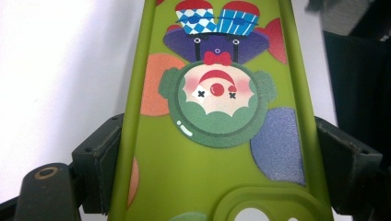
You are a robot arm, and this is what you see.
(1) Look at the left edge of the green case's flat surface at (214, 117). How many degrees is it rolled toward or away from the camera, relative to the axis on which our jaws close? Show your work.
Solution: Normal (right, down, forward): [-0.02, -0.35, -0.94]
Line between the fingertips: [1.00, 0.01, 0.00]
Result: away by 1 degree
